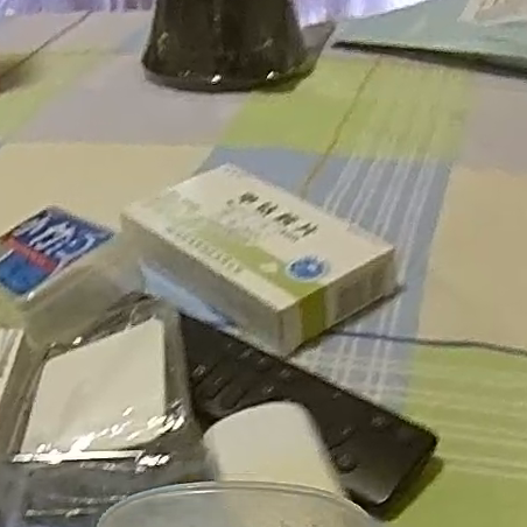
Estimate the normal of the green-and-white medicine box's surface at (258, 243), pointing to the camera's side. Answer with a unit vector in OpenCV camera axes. x=-0.04, y=-0.83, z=-0.55
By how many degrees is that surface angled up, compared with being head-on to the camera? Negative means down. 58
